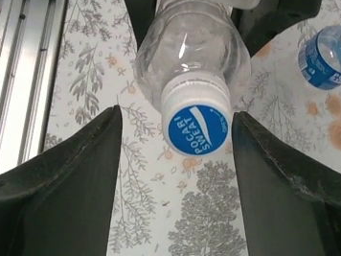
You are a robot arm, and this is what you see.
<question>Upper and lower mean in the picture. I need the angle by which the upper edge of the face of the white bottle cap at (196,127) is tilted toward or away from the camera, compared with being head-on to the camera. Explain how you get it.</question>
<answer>Normal (right, down, forward): (0.01, 0.52, -0.86)
Result: toward the camera by 31 degrees</answer>
